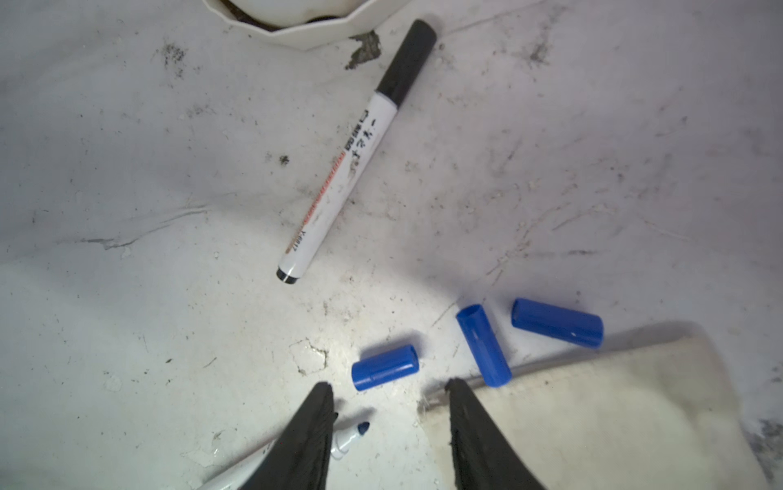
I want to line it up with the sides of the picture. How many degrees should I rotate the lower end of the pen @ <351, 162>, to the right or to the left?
turn it 30° to the right
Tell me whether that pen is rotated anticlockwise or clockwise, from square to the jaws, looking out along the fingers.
clockwise
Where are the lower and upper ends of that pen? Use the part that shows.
<283, 281> and <429, 25>
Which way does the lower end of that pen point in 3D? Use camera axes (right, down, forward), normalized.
(-0.55, 0.81, 0.19)
